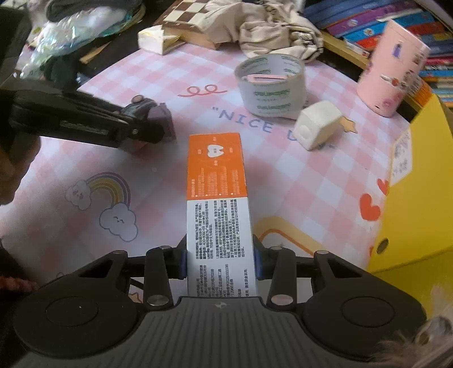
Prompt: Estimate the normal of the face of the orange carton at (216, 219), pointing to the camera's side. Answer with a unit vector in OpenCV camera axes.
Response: (0.01, -0.49, -0.87)

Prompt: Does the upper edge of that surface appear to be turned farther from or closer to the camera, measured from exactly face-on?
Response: Farther from the camera.

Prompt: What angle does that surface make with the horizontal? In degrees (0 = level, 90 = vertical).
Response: 3°.

